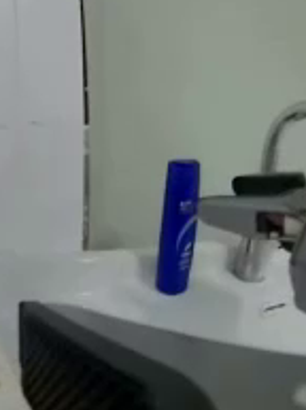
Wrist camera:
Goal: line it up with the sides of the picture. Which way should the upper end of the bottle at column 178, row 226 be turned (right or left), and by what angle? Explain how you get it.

Ends: upper column 183, row 159; lower column 169, row 295
Result: Turn it 6 degrees left

